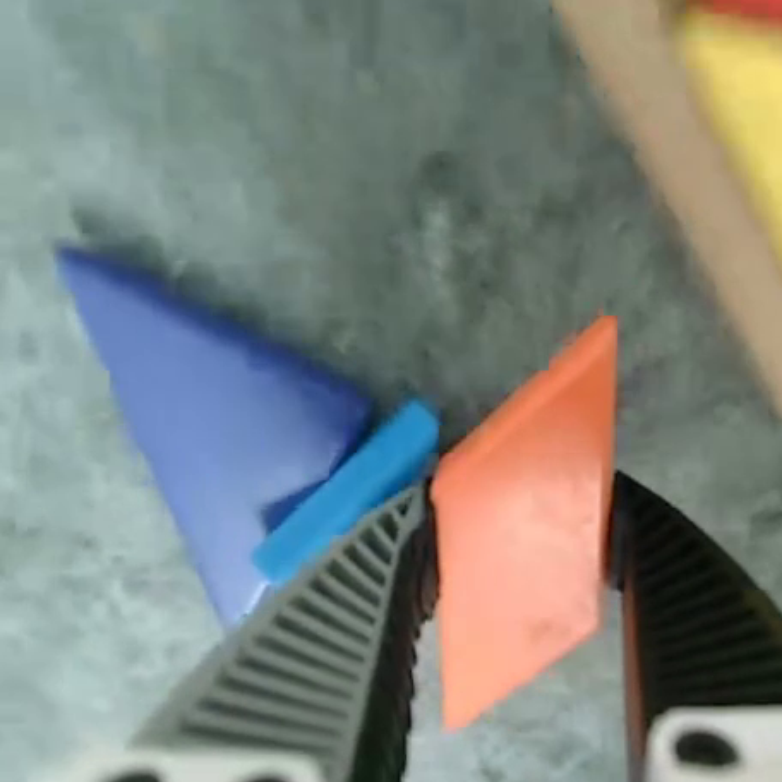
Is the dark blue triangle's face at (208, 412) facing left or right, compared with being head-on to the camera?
Left.
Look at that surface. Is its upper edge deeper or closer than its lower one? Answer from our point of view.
Closer.
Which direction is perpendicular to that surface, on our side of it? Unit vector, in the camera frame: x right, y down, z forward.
[-0.09, 0.35, -0.93]
